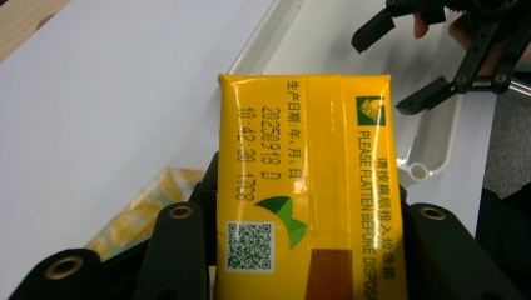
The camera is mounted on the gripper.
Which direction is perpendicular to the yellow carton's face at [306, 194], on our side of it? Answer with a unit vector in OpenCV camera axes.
(0.00, -0.15, -0.99)
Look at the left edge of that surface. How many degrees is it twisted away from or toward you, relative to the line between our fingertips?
0 deg
